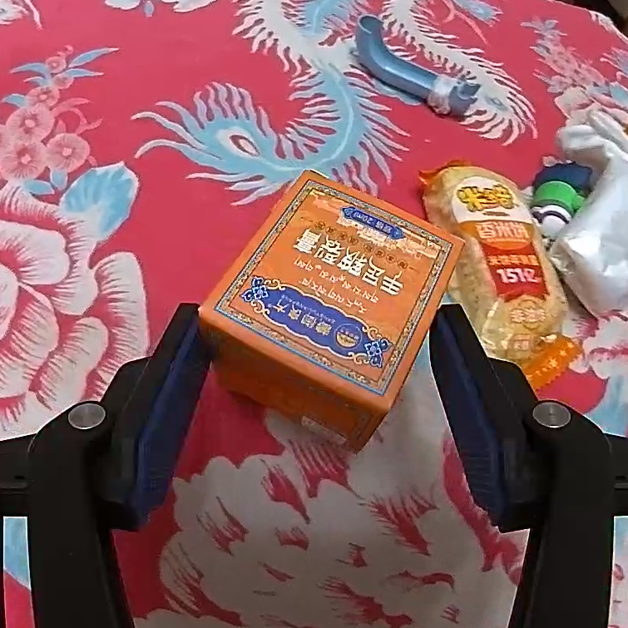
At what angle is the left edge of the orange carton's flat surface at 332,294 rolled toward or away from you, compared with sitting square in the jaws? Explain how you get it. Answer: Normal (right, down, forward): x=0.09, y=-0.40, z=-0.91
Line between the fingertips: x=1.00, y=0.01, z=-0.01
Result: Toward me by 5 degrees.
